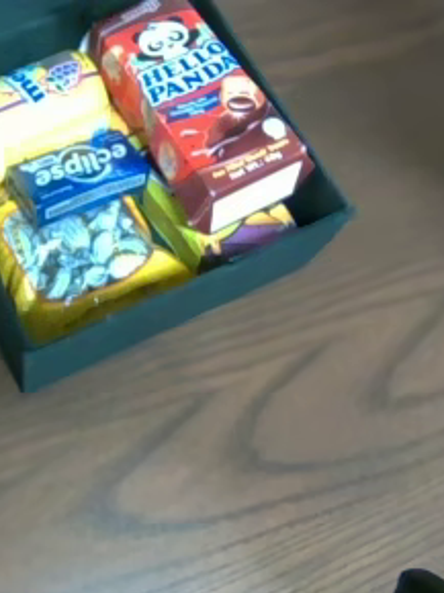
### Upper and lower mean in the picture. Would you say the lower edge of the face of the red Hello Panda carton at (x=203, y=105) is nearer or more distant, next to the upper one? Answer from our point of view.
nearer

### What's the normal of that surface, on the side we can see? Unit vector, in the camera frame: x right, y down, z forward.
(0.12, -0.41, -0.90)

